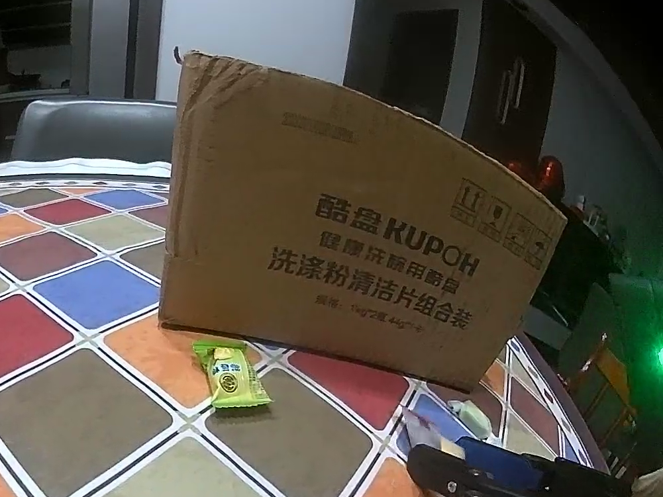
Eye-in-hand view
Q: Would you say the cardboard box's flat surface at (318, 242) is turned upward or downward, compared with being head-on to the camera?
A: Down
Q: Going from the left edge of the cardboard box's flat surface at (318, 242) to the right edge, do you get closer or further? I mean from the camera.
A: Further
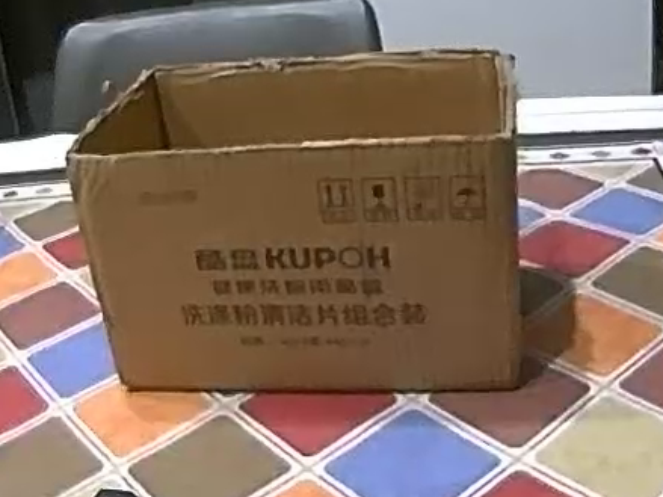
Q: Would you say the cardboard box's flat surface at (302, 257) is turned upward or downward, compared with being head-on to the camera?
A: Down
